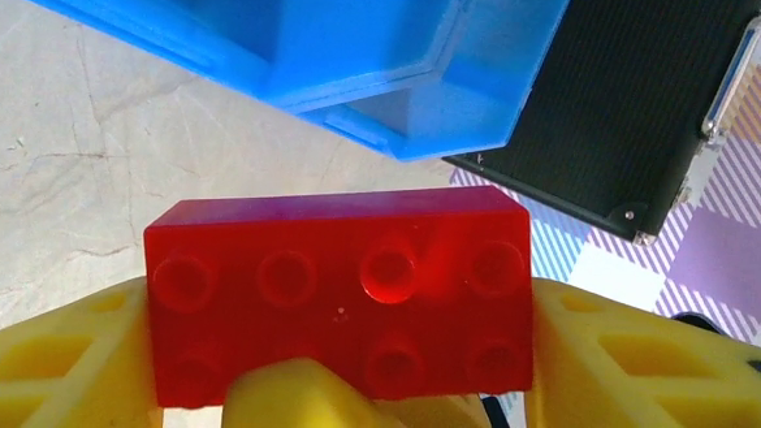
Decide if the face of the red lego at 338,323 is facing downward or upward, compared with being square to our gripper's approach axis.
upward

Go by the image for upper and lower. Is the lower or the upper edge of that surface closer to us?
the upper edge

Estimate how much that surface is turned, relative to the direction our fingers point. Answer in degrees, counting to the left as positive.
-1

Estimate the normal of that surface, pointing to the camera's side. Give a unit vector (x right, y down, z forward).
[0.10, 0.23, -0.97]

